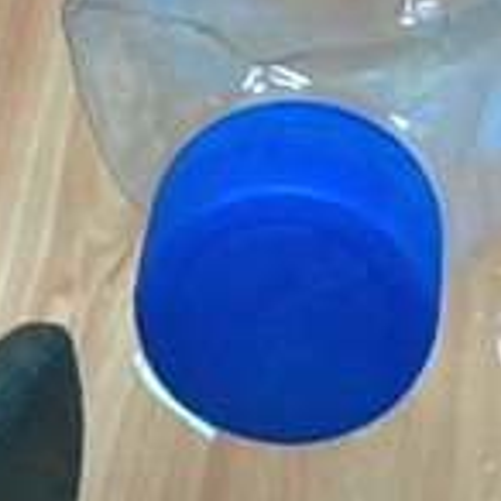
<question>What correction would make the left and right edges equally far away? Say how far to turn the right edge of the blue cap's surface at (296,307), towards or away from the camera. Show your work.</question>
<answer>Normal (right, down, forward): x=-0.07, y=0.51, z=-0.86
Result: turn it away from the camera by 3 degrees</answer>
